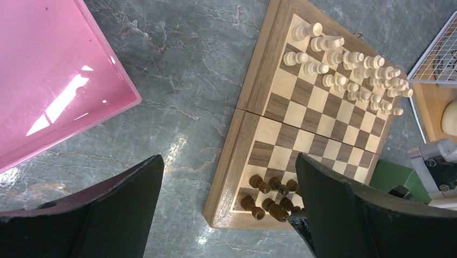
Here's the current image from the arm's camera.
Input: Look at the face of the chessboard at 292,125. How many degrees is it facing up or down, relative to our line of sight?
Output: Down by 15°
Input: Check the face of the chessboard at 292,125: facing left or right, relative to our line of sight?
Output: Right
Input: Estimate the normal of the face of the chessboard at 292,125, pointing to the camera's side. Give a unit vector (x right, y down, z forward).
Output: x=0.44, y=0.21, z=-0.87
